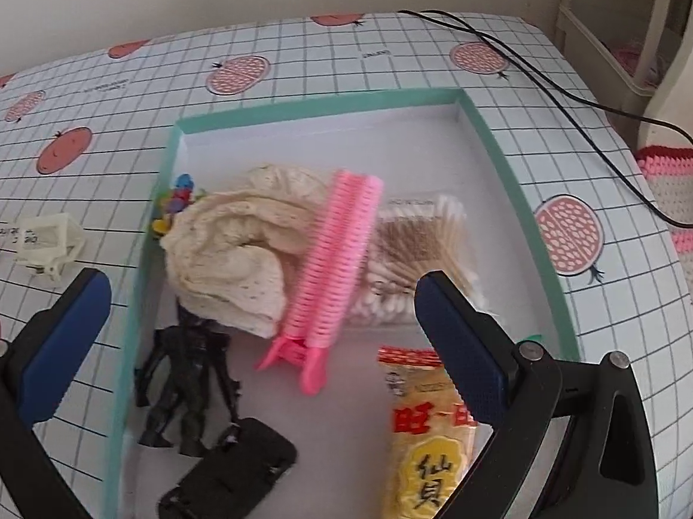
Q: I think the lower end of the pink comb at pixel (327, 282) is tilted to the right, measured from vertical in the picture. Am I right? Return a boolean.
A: false
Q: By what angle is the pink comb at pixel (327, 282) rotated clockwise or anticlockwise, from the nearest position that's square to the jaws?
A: 19° clockwise
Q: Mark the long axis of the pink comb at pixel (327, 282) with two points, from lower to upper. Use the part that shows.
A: (288, 387) and (359, 173)
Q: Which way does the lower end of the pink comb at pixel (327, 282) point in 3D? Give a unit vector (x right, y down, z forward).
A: (-0.29, 0.96, 0.02)
